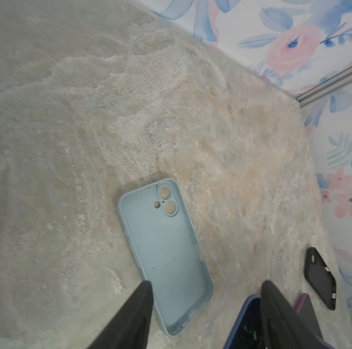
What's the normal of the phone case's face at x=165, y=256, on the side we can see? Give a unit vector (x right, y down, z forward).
[0.55, -0.23, -0.80]
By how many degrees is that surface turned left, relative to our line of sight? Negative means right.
-31
